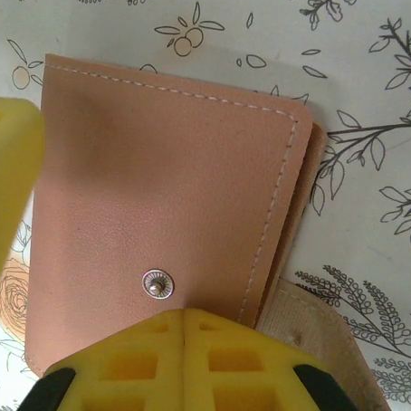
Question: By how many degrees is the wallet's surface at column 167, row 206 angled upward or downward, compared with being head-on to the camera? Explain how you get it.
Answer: Normal (right, down, forward): [-0.32, 0.25, -0.92]
Result: 16 degrees downward

